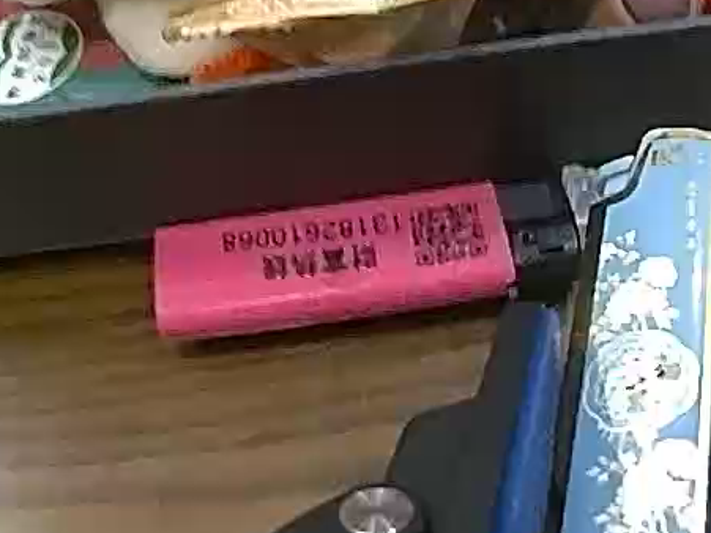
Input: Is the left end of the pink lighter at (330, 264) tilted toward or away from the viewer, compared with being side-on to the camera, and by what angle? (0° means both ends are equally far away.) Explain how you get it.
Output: Ends: left (152, 294); right (509, 230)
Axis, right to left (right, down, forward): [-0.98, 0.19, 0.01]
Result: 2° away
